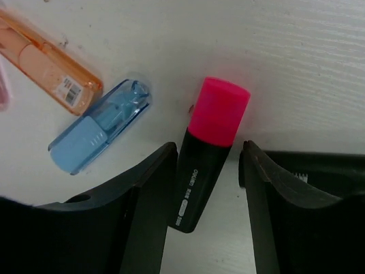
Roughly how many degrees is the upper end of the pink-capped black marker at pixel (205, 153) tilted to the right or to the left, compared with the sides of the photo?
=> To the right by 18 degrees.
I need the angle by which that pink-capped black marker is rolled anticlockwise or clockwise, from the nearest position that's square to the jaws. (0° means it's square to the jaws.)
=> Clockwise by 20 degrees.
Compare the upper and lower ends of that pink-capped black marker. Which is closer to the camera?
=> The upper end.
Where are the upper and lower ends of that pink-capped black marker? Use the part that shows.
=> (228, 81) and (180, 230)
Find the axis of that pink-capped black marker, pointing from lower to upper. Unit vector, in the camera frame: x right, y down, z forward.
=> [0.23, -0.85, -0.47]
